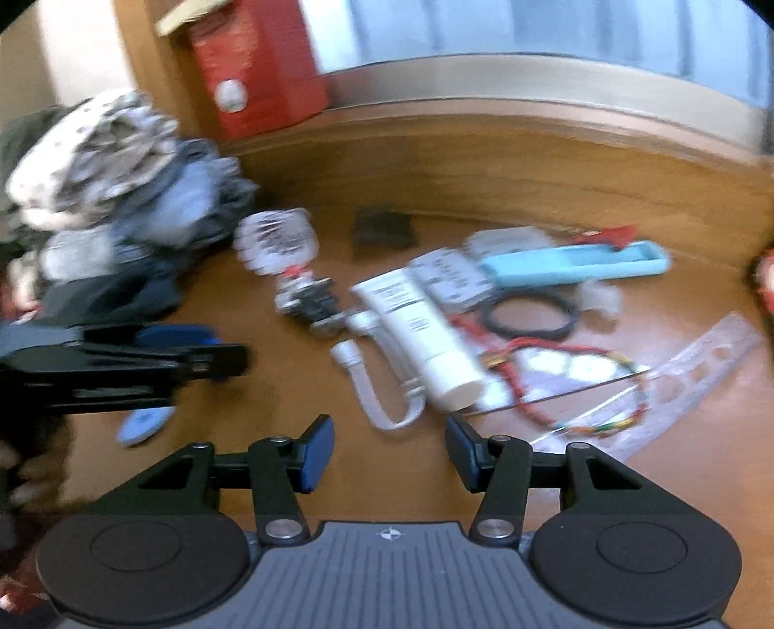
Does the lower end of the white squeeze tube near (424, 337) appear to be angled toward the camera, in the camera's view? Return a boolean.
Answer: true
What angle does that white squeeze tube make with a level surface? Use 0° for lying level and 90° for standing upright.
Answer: 6°
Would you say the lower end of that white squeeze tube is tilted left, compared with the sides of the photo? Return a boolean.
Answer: false
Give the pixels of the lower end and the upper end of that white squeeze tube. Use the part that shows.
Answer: (472, 406) and (375, 269)
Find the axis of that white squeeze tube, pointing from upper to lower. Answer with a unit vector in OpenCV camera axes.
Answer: x=0.32, y=0.51, z=-0.80
